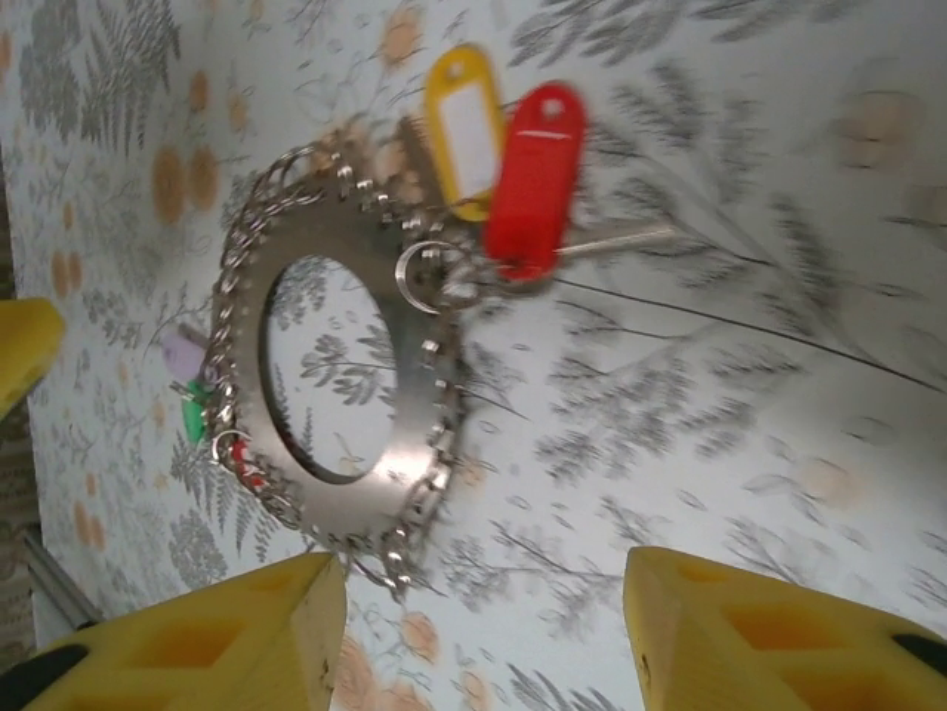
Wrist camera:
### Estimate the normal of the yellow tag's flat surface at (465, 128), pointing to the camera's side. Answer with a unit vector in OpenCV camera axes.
[-0.59, 0.12, -0.79]

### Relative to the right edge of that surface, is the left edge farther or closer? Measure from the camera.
Farther

